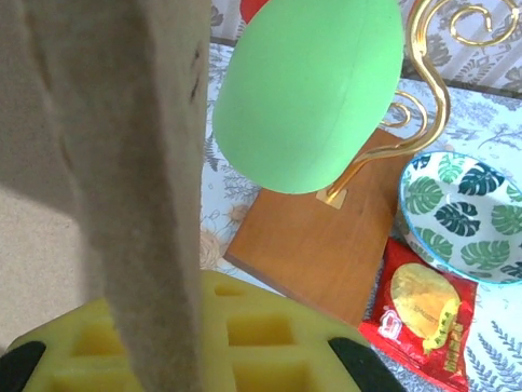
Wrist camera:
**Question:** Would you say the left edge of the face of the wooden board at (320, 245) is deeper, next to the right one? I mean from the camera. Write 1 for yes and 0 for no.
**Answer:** 0

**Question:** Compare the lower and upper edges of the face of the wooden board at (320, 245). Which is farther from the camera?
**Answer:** upper

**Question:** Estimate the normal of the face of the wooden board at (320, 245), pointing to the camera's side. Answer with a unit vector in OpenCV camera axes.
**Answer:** (0.24, -0.45, -0.86)

